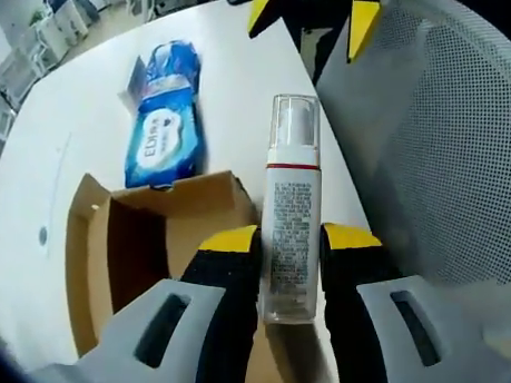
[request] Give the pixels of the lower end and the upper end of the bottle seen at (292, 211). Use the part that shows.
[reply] (286, 324) and (297, 94)
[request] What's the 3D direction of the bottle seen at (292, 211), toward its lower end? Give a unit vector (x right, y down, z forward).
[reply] x=-0.10, y=0.97, z=-0.20
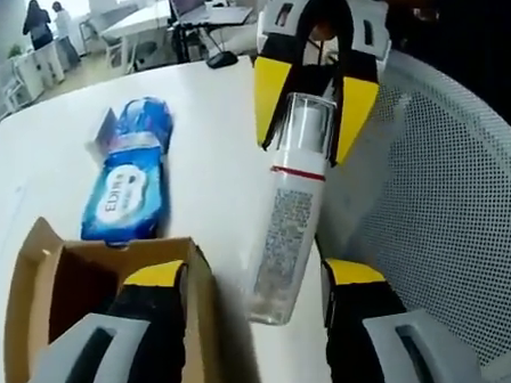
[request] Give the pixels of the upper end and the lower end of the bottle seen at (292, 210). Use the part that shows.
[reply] (311, 94) and (266, 323)
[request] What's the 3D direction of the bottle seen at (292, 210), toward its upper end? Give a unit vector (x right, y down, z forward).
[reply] x=0.19, y=-0.98, z=-0.01
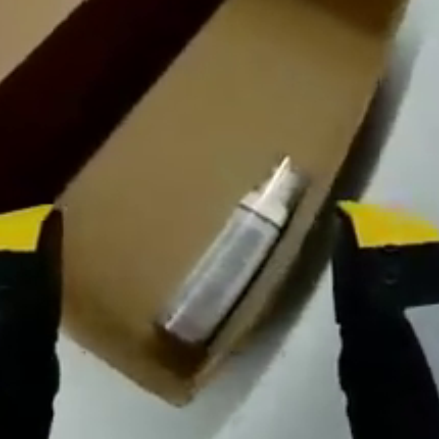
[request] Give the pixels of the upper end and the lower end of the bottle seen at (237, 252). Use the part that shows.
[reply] (296, 162) and (173, 337)
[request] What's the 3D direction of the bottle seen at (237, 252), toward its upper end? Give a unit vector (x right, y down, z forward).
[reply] x=0.55, y=-0.79, z=0.29
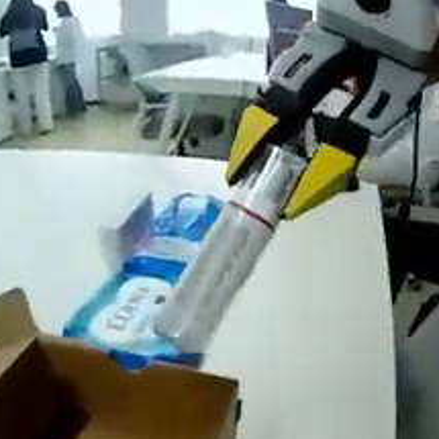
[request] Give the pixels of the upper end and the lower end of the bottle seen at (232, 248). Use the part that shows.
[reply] (291, 150) and (174, 345)
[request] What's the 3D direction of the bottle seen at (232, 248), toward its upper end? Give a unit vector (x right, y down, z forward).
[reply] x=0.51, y=-0.85, z=0.10
